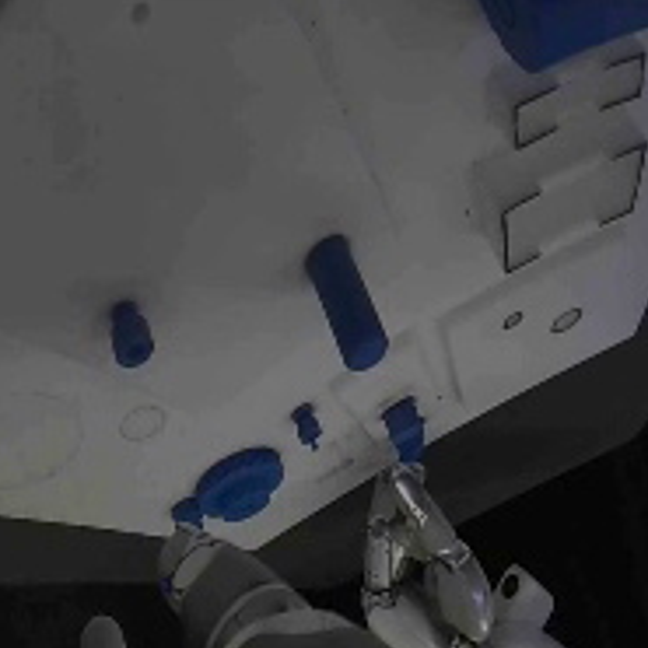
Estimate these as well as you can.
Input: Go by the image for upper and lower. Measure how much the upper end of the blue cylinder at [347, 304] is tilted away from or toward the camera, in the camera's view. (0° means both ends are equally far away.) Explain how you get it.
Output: Ends: upper [320, 242]; lower [372, 366]
Axis, lower to upper (right, down, forward): [-0.37, -0.80, 0.47]
Result: 29° away
